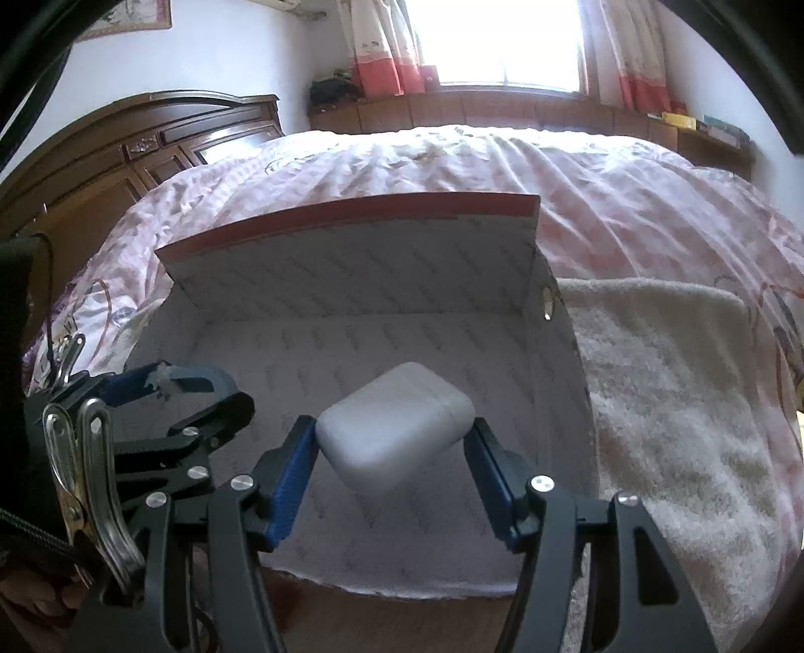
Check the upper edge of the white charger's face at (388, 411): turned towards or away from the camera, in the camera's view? Away from the camera
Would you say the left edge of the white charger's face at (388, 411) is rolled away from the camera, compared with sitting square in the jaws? Yep
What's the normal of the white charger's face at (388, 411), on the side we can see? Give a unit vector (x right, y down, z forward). x=-0.13, y=-0.84, z=-0.52
